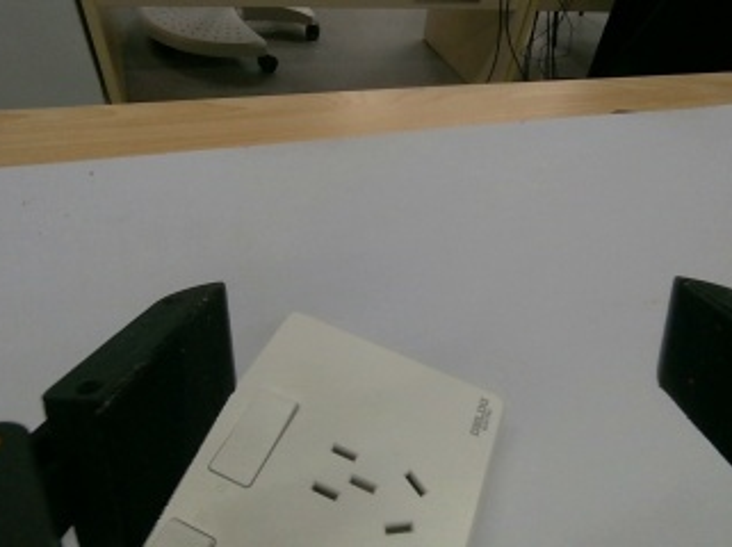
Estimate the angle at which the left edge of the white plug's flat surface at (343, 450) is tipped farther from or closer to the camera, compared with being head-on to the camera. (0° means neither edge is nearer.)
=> 6 degrees closer
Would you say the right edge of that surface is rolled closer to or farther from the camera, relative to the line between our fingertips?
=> Farther
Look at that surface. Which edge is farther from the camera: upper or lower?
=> Upper
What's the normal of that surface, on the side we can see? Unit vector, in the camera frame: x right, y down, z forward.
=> x=0.13, y=-0.68, z=-0.72
